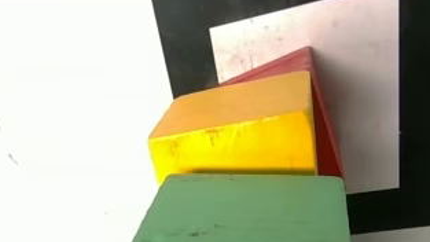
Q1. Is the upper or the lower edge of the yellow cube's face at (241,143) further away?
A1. lower

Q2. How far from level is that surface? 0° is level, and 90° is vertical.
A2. 3°

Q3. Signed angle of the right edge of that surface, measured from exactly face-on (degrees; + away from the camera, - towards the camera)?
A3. -6

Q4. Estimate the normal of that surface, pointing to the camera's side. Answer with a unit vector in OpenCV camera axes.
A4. [-0.14, 0.23, -0.96]

